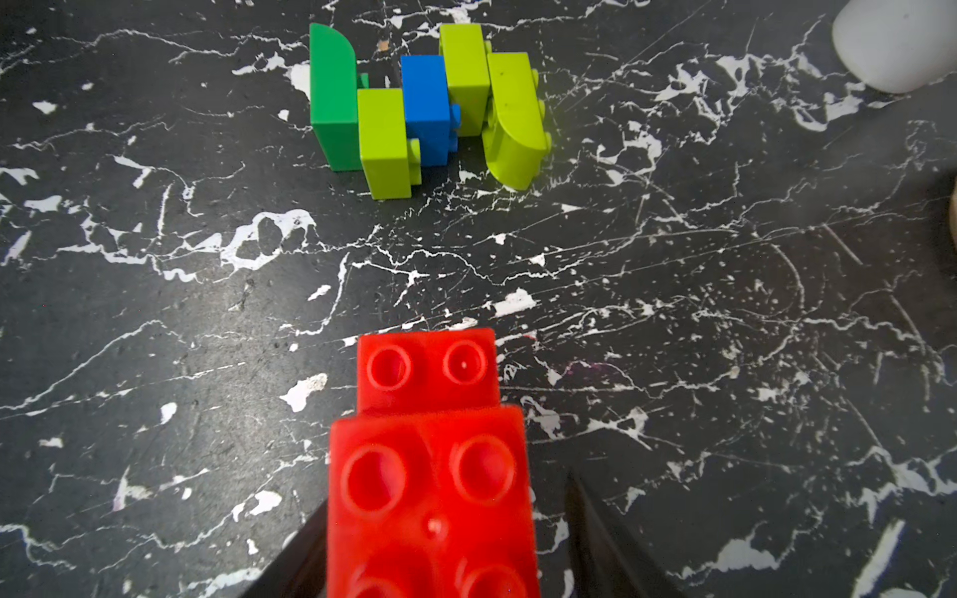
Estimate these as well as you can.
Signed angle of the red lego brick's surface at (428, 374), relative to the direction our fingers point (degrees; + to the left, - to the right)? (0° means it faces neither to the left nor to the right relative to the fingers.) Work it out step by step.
Normal (right, down, forward): [0.12, -0.24, -0.96]
Fingers: [-0.03, -0.44, 0.90]
Result: -6

